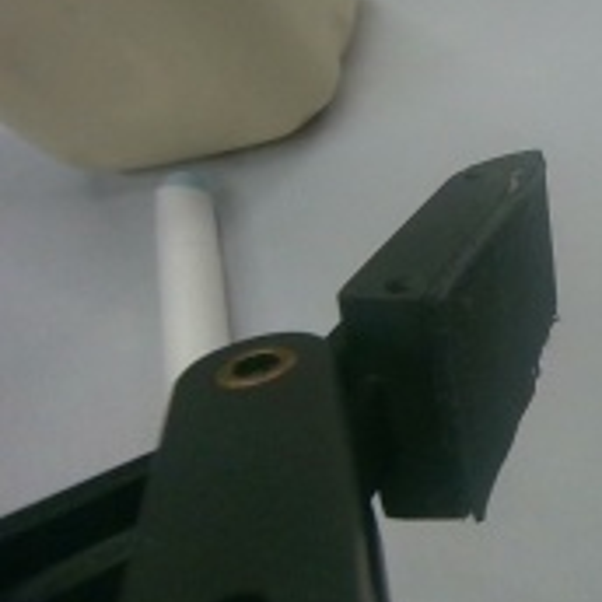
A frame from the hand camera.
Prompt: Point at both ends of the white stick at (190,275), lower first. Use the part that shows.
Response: (198,379) and (183,173)

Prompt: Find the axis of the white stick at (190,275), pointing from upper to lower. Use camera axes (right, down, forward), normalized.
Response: (0.14, 0.77, -0.63)

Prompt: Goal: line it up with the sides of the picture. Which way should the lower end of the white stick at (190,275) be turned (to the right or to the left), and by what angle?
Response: Turn it to the left by 4 degrees.

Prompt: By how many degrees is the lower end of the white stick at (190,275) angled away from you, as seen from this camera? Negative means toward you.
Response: -42

